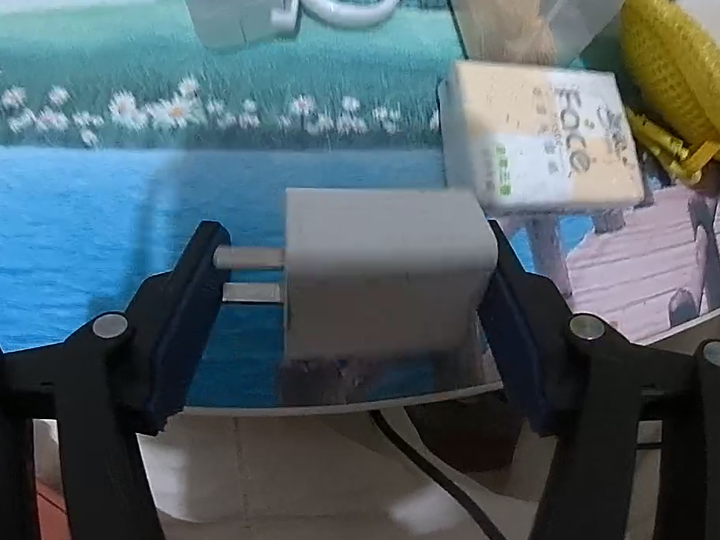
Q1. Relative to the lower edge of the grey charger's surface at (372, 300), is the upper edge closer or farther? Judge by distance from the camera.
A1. Closer

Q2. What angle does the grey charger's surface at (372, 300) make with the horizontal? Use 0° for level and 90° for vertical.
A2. 57°

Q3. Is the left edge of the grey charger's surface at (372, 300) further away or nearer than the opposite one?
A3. Nearer

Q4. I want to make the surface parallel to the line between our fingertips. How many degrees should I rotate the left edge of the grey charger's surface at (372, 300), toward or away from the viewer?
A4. Turn it 4° away from the viewer

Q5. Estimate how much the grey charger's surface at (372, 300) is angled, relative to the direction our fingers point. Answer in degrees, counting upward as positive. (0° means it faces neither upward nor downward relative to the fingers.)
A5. -12

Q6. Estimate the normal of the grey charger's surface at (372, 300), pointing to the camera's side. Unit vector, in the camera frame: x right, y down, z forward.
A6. [0.10, 0.73, -0.68]

